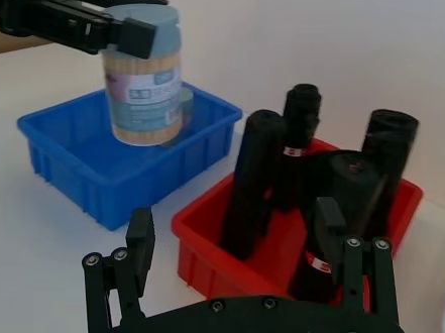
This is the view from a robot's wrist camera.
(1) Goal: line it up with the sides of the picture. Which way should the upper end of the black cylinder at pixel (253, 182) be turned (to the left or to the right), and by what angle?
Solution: Turn it left by 13°
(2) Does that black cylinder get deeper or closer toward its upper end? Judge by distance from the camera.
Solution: Closer
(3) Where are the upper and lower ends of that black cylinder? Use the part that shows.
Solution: (270, 111) and (235, 258)
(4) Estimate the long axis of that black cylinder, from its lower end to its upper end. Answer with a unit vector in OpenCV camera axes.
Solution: (0.15, -0.78, -0.60)
